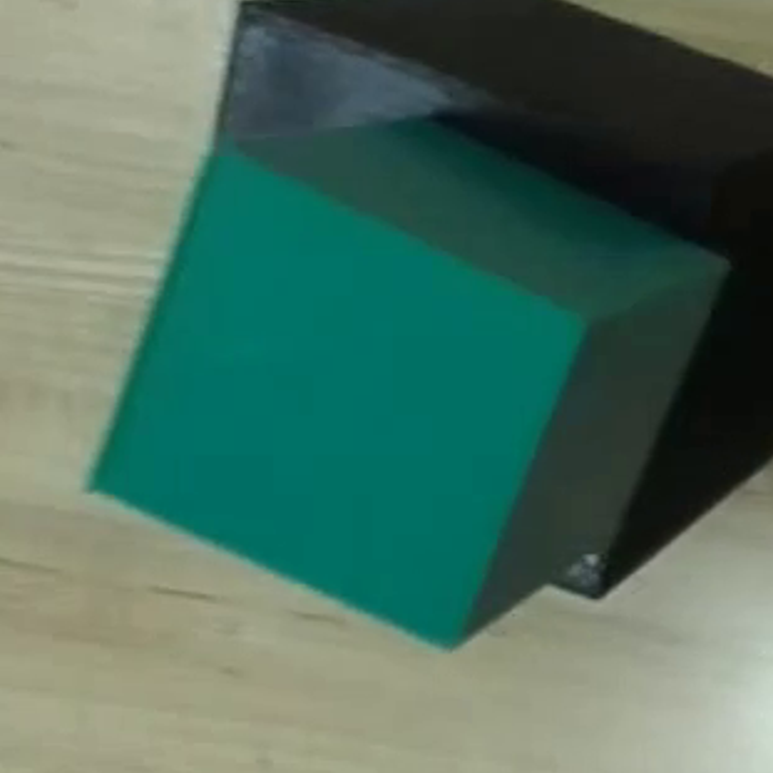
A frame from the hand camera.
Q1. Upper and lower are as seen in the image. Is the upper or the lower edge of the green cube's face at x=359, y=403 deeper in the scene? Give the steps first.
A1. Normal (right, down, forward): x=-0.48, y=0.19, z=-0.85
Result: the lower edge

